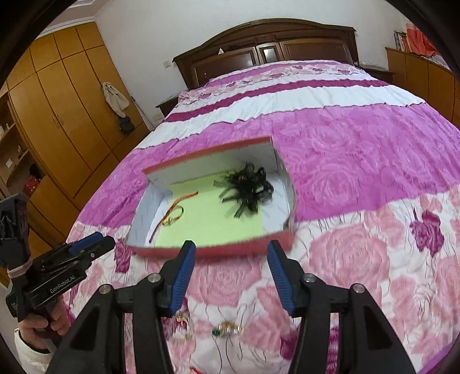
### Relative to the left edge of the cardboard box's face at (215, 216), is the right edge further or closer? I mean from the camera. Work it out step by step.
Normal (right, down, forward): x=-0.33, y=-0.69, z=-0.65
Result: Closer

